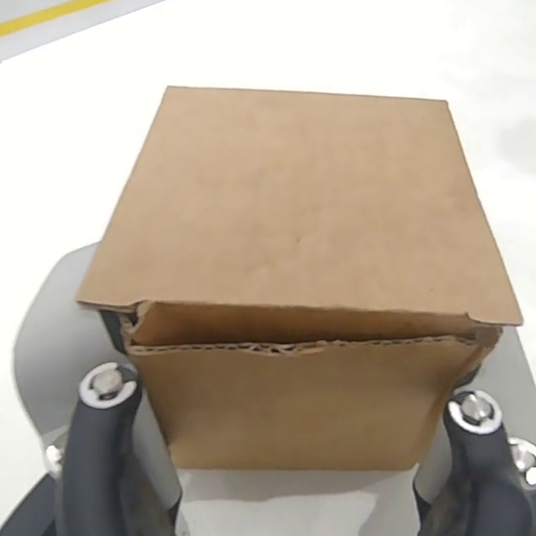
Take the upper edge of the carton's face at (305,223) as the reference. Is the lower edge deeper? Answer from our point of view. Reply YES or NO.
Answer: NO
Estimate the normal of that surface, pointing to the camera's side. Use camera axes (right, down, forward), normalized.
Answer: x=-0.01, y=-0.67, z=-0.74
